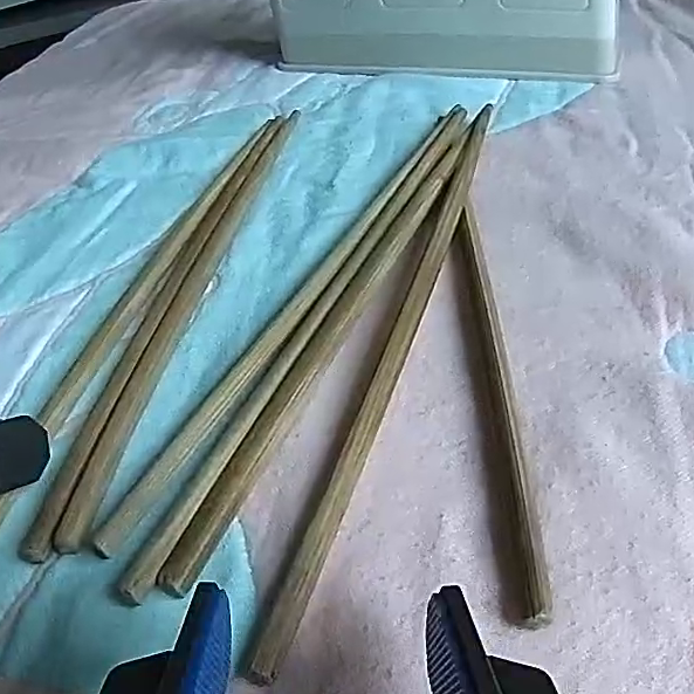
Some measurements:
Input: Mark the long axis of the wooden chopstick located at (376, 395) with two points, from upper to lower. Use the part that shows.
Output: (491, 106) and (256, 682)
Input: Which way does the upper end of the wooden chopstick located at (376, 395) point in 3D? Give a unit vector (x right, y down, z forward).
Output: x=0.32, y=-0.68, z=0.66
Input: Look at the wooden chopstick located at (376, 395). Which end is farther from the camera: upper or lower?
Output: The upper end
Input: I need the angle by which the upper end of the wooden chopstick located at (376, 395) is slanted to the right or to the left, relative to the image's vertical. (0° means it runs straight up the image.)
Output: To the right by 22 degrees
